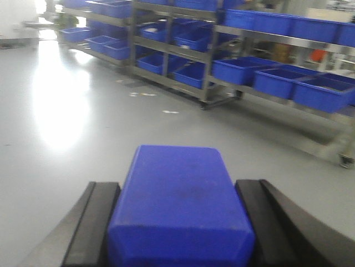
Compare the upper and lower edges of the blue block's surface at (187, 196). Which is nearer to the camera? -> lower
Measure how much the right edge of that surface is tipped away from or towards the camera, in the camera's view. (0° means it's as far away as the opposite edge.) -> away by 7°
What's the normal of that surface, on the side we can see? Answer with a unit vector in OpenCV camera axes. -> (0.06, -0.91, -0.42)
